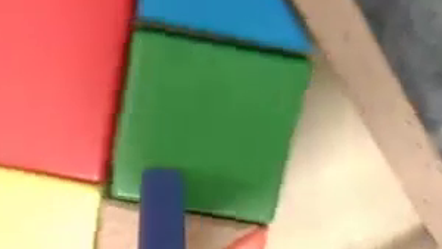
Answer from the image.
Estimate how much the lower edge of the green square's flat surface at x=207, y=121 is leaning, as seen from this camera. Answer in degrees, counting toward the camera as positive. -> -16
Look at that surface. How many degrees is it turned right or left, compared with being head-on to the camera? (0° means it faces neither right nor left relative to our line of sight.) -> left by 2°
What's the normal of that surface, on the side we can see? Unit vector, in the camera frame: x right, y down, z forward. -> x=-0.01, y=0.28, z=-0.96
